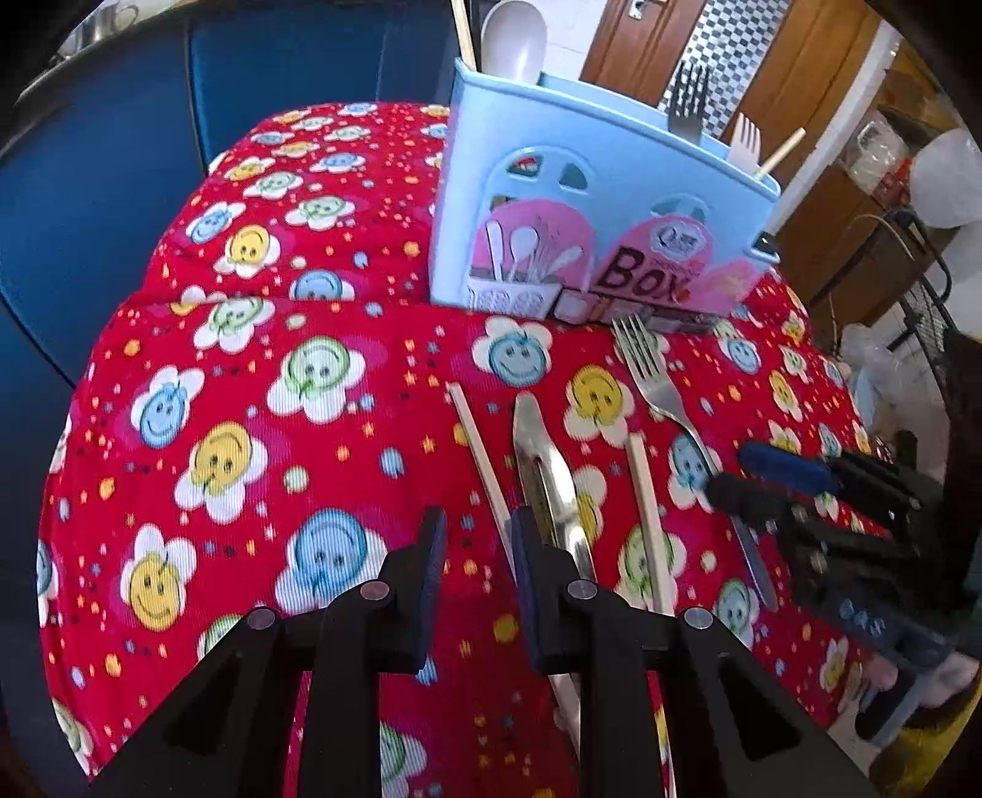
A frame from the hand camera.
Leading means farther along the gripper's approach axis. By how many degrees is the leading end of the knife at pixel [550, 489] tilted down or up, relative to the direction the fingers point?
Up by 51°.
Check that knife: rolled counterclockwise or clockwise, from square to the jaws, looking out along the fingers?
Counterclockwise.
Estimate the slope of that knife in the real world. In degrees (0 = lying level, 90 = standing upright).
0°.
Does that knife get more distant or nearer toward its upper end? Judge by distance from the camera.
More distant.
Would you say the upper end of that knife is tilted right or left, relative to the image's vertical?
Left.
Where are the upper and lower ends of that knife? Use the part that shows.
[512, 395] and [586, 584]
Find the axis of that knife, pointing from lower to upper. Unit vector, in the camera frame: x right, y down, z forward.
[-0.33, -0.85, 0.41]
